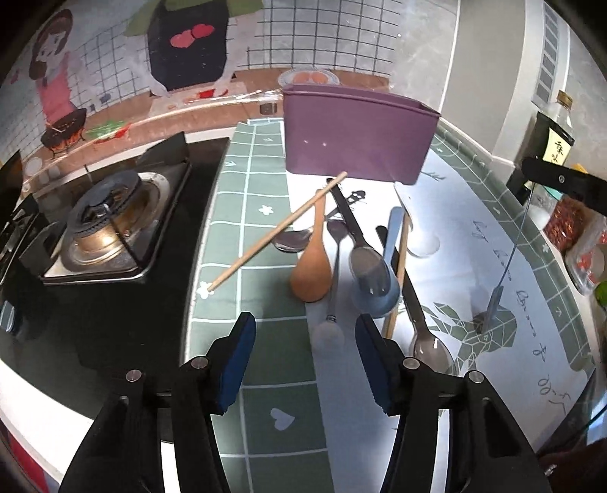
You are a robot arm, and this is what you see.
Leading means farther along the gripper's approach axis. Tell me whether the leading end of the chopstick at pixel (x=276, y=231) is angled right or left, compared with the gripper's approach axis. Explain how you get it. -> Ends: right (x=347, y=173); left (x=208, y=291)
Axis, left to right (right, down, forward): [0.59, -0.59, 0.56]
Fingers: [-0.01, -0.22, 0.97]
Result: right
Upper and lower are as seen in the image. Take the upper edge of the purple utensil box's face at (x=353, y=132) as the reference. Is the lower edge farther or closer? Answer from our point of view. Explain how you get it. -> Normal (right, down, forward): [-0.05, 0.77, -0.64]
Result: farther
